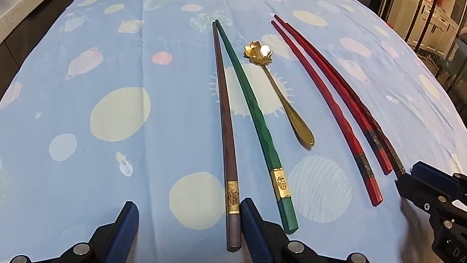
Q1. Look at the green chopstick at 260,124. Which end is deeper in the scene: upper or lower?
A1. Upper

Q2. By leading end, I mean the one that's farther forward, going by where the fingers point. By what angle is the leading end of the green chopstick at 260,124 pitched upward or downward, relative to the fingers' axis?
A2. 40 degrees up

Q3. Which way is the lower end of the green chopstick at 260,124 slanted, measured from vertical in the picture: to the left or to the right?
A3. Right

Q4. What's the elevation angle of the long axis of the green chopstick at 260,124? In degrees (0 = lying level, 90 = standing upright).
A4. 1 degree

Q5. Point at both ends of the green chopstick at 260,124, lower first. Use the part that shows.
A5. 292,233 and 215,20

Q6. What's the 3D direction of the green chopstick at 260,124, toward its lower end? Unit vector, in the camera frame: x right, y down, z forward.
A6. x=0.21, y=0.79, z=-0.57

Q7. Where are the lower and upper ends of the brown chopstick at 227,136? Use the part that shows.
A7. 234,251 and 213,22

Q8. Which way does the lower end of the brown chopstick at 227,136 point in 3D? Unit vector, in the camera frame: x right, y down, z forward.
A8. x=0.09, y=0.80, z=-0.60

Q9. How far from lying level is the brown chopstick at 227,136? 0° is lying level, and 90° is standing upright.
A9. 1 degree

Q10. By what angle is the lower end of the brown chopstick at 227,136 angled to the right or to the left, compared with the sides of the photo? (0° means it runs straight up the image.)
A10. 5 degrees right

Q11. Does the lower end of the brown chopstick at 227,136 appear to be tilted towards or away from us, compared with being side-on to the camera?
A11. Towards

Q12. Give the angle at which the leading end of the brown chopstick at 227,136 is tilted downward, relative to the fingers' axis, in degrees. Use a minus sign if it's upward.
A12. -41

